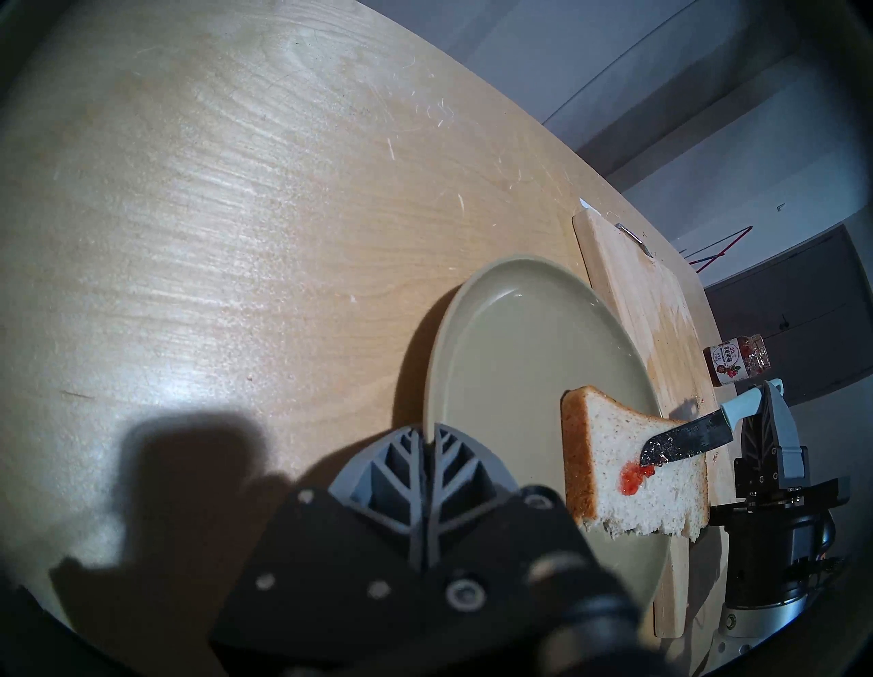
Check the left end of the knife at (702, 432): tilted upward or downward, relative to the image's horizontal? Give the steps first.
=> Ends: left (640, 464); right (763, 394)
Result: down
